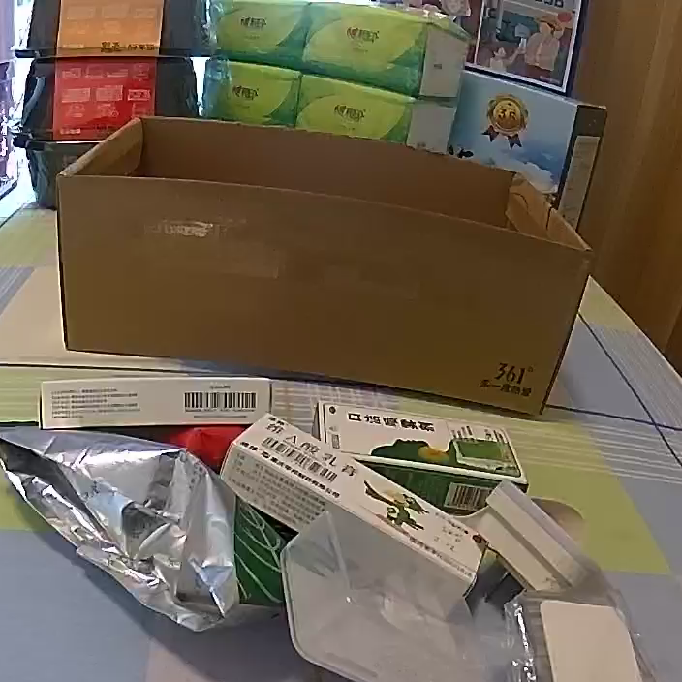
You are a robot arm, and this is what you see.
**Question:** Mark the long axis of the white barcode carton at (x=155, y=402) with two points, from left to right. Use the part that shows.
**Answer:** (x=39, y=406) and (x=270, y=401)

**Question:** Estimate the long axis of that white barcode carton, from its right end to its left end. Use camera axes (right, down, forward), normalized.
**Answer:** (-0.95, -0.04, -0.29)

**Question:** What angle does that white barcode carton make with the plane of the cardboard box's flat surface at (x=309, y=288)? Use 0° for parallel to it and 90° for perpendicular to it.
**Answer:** 14°

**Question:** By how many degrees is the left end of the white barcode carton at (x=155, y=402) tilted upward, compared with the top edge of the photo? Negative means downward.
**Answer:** -1

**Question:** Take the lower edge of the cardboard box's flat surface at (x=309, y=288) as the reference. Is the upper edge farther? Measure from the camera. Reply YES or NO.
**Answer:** NO

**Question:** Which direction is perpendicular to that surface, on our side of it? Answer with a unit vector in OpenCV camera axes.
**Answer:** (0.00, 0.47, -0.88)

